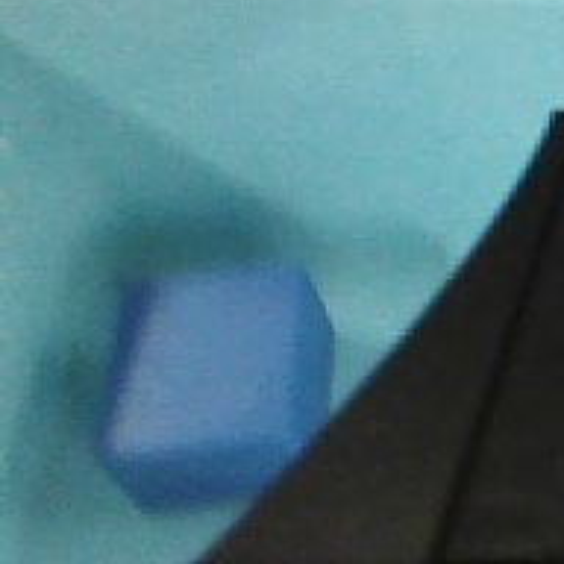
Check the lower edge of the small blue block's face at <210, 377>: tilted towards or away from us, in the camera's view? towards
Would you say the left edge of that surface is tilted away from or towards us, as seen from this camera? away
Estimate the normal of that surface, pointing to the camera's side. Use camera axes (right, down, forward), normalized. (-0.23, -0.38, -0.90)
